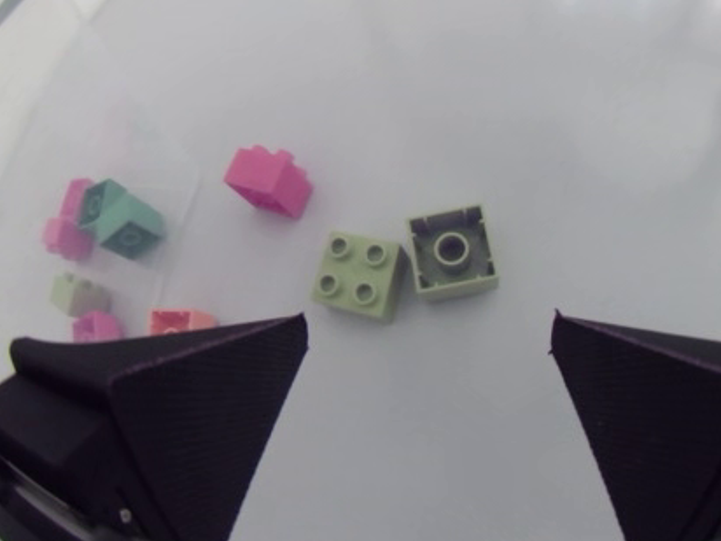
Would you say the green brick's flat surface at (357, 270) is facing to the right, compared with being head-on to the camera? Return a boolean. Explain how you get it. Normal (right, down, forward): (-0.29, -0.23, -0.93)
Result: False
